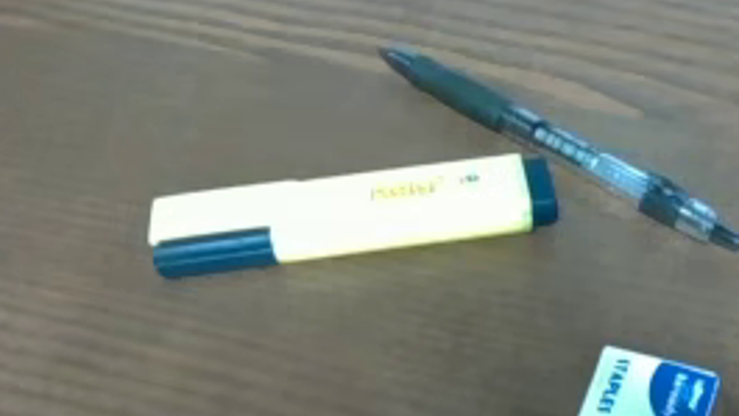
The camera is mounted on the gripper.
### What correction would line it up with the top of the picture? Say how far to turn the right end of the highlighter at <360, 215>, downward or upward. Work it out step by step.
Ends: right <555, 189>; left <149, 242>
Result: turn it downward by 7 degrees

